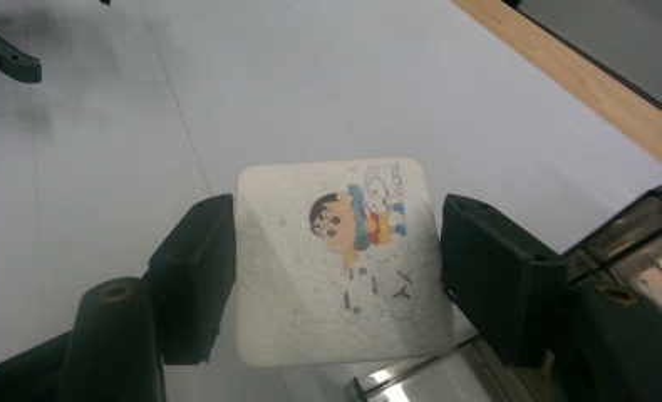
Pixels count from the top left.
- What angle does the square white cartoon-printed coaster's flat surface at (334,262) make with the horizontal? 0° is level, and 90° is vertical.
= 15 degrees
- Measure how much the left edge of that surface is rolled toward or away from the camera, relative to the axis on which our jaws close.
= 2 degrees away from the camera
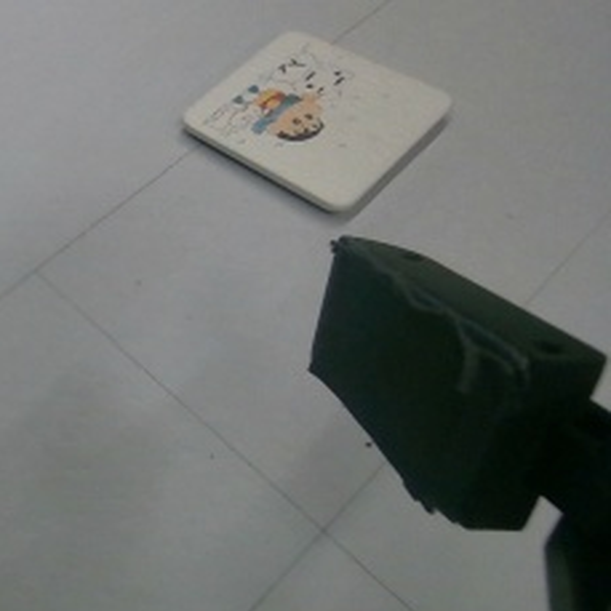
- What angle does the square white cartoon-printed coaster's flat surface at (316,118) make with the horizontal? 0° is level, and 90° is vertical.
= 3 degrees
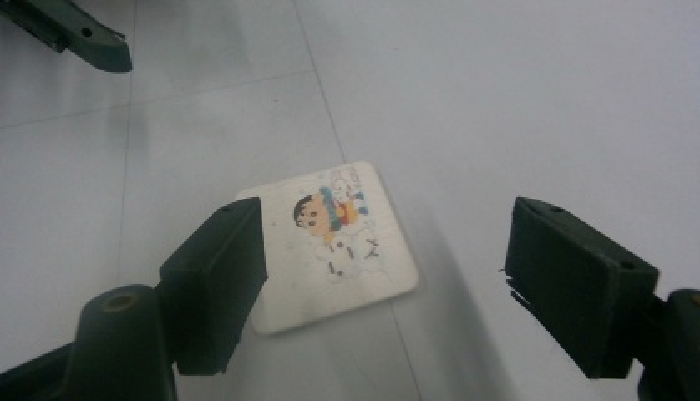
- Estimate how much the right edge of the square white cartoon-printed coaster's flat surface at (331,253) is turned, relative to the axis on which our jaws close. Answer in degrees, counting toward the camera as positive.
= 3
